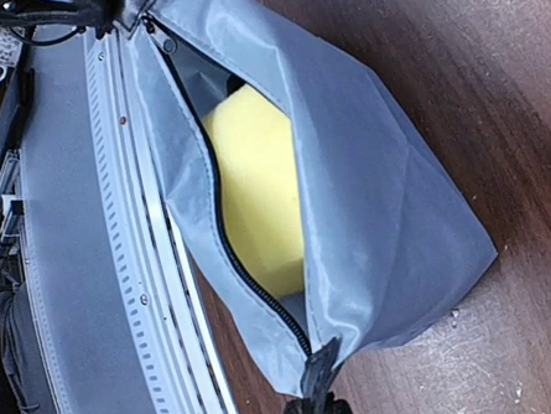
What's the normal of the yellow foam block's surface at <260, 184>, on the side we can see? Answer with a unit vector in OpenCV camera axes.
x=-0.57, y=-0.23, z=-0.79
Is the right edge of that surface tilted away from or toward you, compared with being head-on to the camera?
toward
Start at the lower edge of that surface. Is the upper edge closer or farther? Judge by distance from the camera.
farther
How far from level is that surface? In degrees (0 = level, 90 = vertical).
16°
